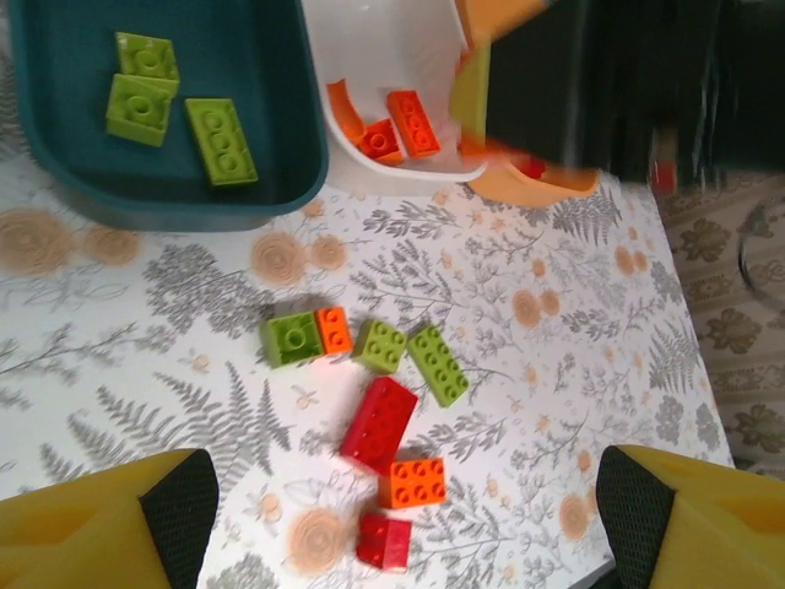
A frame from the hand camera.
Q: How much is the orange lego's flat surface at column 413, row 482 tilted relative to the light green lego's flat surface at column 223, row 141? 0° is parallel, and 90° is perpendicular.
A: 3°.
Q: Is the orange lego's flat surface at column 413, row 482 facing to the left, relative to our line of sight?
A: No.
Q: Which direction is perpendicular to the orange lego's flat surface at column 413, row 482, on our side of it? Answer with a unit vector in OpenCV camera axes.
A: (0.52, -0.27, -0.81)
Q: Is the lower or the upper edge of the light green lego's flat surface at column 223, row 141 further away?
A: Upper.
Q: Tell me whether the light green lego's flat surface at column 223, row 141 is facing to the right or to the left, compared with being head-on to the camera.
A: Right.
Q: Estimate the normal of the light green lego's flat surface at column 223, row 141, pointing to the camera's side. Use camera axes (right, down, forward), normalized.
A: (0.53, -0.22, -0.82)
